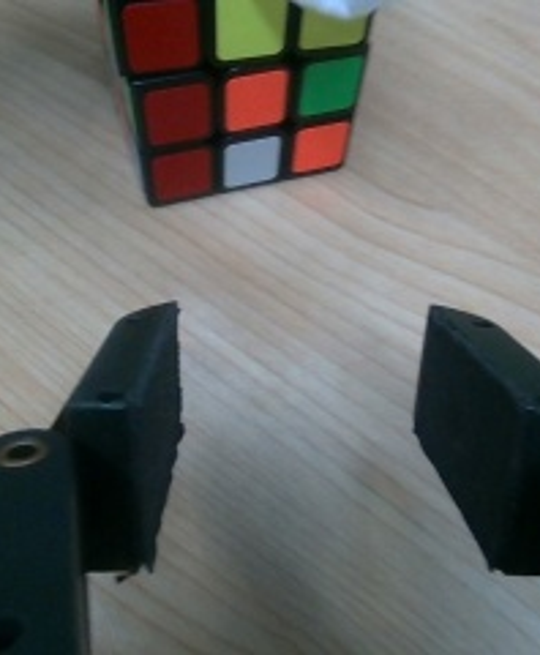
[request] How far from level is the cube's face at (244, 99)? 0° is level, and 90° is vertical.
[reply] 88°
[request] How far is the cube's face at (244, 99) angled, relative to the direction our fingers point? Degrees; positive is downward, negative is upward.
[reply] 38
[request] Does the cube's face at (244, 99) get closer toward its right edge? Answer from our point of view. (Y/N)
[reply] N
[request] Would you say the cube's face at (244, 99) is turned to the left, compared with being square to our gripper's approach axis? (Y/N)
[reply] N
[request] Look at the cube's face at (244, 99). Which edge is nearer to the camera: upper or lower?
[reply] Upper
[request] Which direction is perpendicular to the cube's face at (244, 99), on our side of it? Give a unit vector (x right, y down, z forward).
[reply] (0.35, 0.78, -0.51)
